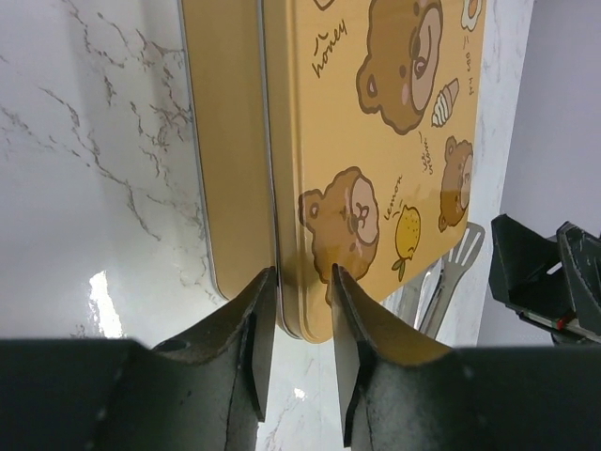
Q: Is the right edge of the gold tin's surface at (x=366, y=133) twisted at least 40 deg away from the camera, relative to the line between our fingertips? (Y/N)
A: Y
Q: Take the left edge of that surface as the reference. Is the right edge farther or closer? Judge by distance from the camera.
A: farther
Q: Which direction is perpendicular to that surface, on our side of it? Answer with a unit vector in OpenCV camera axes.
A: (0.73, 0.20, -0.65)
